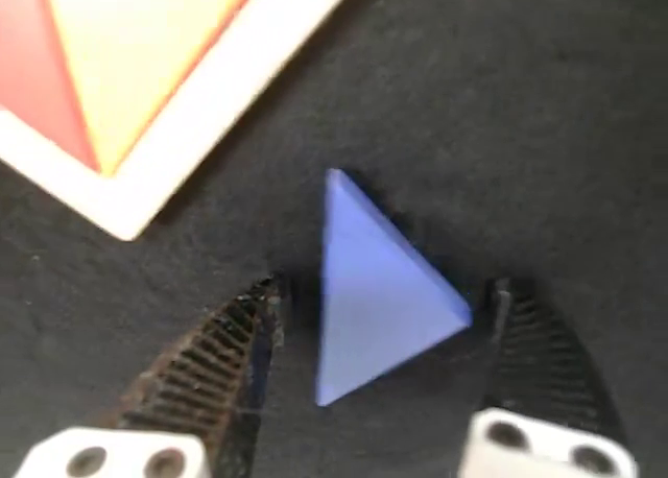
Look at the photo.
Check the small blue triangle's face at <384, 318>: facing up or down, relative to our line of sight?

Down

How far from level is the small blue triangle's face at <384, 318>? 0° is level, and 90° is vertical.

4°

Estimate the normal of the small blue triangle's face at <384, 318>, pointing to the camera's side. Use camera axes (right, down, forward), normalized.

[-0.04, 0.46, -0.89]

